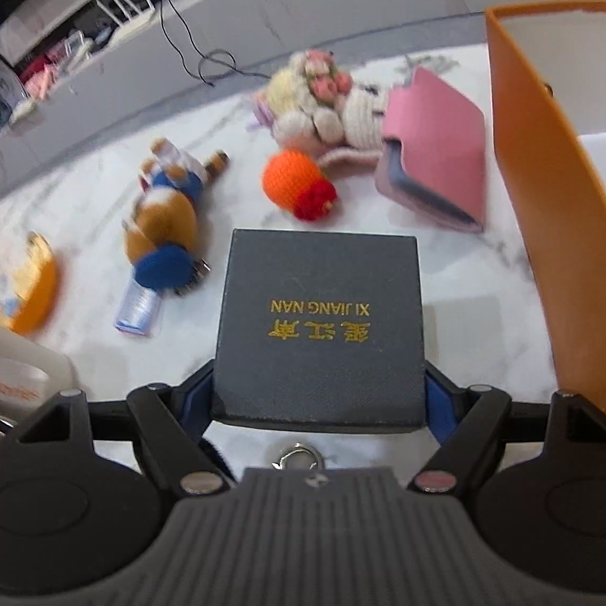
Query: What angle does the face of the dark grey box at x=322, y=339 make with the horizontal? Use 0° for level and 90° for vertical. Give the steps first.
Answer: Normal (right, down, forward): [-0.03, -0.38, -0.92]
Up: [-0.38, -0.36, -0.85]
Result: 21°
